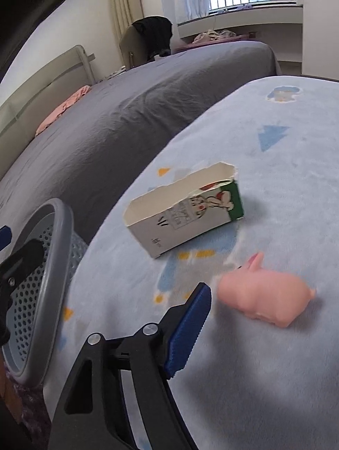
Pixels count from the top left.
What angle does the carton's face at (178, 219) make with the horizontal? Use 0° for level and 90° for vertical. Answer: 80 degrees
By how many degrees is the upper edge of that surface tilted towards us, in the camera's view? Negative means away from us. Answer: 37
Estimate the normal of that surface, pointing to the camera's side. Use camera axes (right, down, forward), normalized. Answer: x=0.09, y=0.62, z=-0.78
